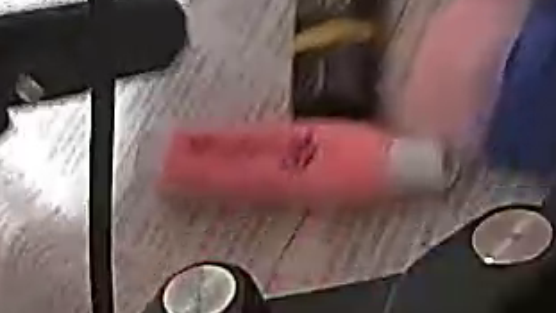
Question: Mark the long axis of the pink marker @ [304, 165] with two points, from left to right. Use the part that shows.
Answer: [157, 164] and [452, 161]

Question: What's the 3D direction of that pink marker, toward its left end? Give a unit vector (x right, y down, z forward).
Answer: (-0.78, 0.05, 0.63)

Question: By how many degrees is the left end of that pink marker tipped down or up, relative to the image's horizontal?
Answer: 0 degrees.

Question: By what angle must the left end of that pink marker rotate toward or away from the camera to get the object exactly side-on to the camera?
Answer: Turn it 38 degrees toward the camera.

